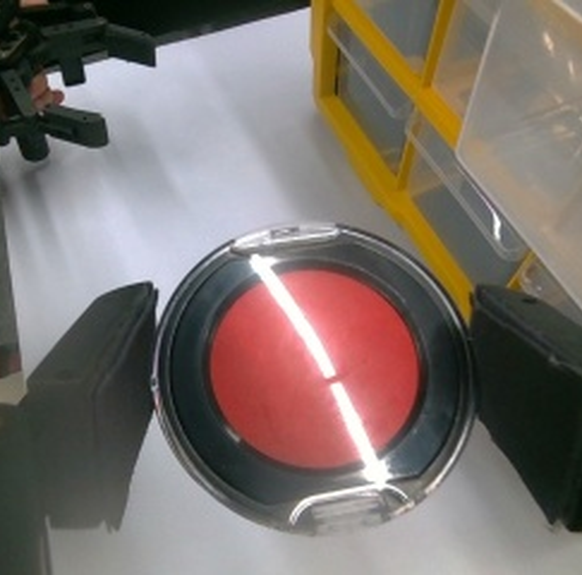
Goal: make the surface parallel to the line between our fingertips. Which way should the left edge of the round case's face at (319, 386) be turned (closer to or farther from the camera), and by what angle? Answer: Turn it closer to the camera by 1 degree
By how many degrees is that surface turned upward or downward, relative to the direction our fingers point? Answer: Up by 32 degrees
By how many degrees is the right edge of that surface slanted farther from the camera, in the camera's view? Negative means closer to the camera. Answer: 6
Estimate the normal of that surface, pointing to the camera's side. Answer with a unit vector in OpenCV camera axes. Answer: [0.05, -0.24, -0.97]
